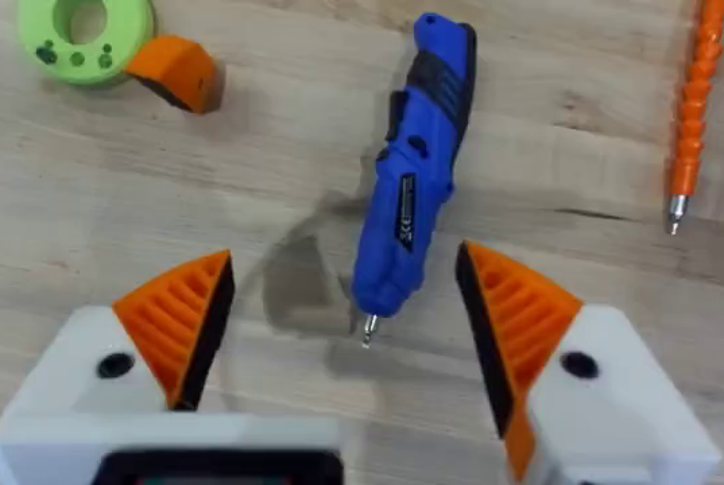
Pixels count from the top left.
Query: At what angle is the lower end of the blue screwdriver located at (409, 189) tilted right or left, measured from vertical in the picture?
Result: 16 degrees left.
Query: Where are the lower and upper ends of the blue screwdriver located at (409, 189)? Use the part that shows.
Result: (365, 346) and (457, 18)
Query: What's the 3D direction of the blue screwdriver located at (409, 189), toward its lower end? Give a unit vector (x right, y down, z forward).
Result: x=-0.27, y=0.96, z=-0.02
